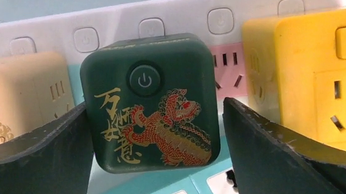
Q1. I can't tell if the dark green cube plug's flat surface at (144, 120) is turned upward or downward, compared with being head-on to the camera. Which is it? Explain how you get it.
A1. Normal (right, down, forward): (-0.01, 0.28, -0.96)
Result: Down.

